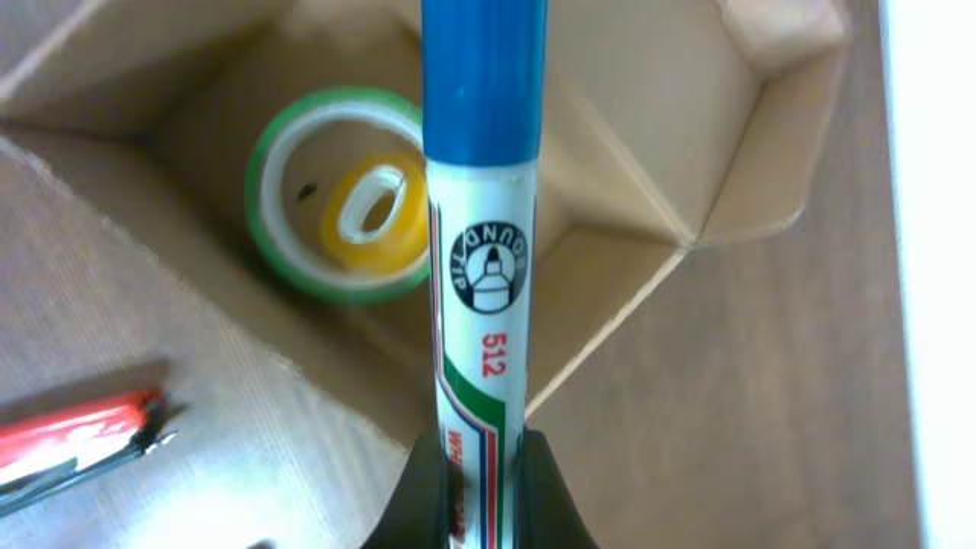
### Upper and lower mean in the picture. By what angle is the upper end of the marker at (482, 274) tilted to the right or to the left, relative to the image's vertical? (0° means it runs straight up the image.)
0°

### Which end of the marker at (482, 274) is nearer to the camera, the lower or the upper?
the upper end

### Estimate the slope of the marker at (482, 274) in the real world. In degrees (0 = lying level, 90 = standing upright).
9°

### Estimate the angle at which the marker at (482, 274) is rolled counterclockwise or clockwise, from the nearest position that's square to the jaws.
1° counterclockwise

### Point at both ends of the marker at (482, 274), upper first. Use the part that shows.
(480, 0) and (484, 548)

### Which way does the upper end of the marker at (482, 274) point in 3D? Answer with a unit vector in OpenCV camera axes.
[0.00, -0.94, -0.34]

